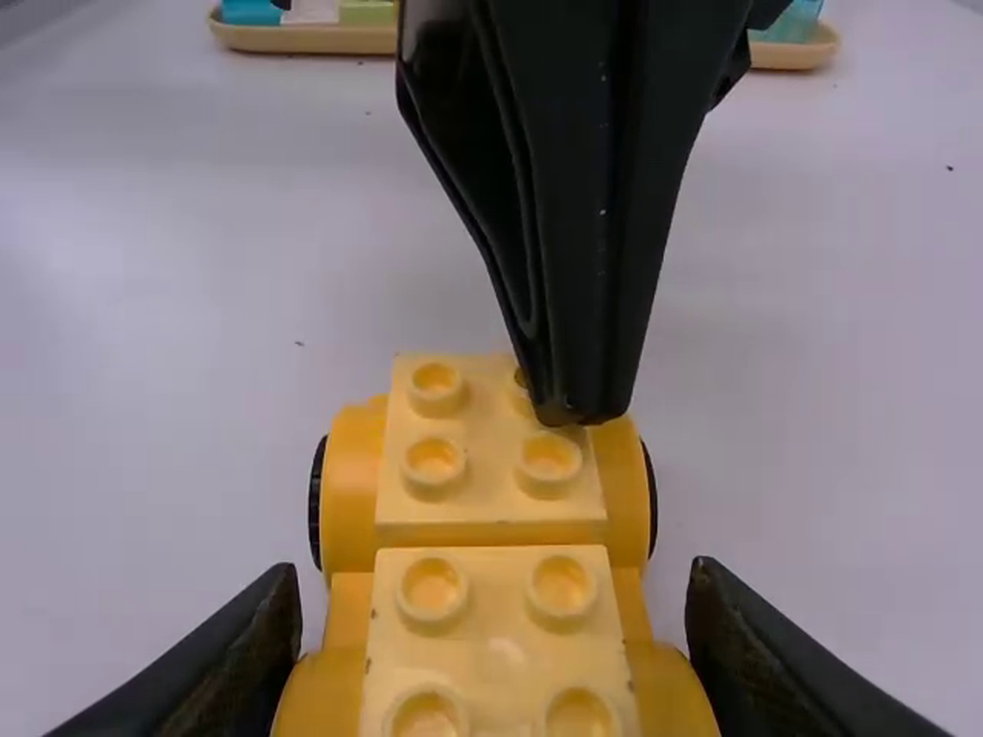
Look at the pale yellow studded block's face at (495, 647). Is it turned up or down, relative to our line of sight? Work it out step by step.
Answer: Normal (right, down, forward): x=0.01, y=-0.72, z=-0.69
Result: up
